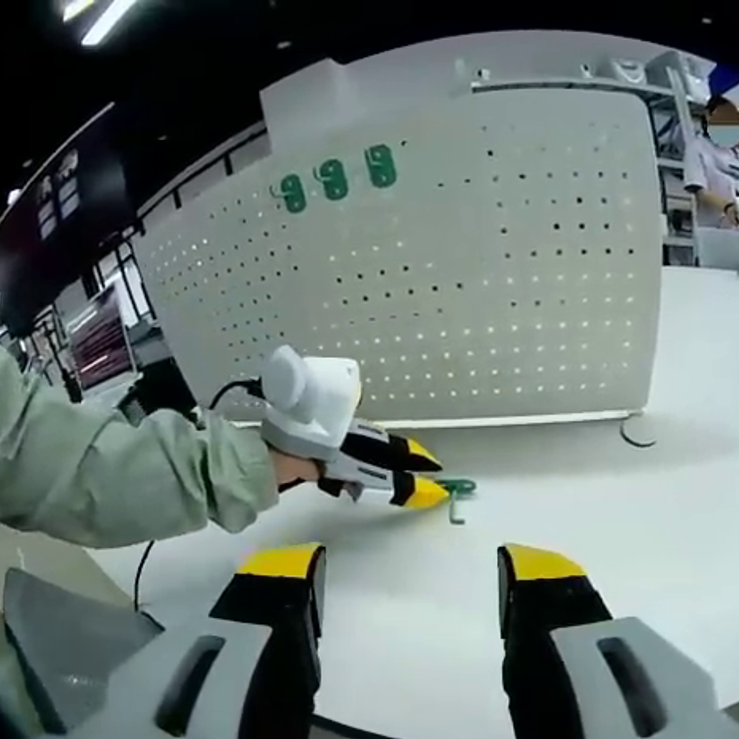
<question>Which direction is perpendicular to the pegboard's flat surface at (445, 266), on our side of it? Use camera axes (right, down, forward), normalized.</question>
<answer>(-0.32, 0.50, -0.80)</answer>
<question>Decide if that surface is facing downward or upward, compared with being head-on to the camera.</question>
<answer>Down.</answer>
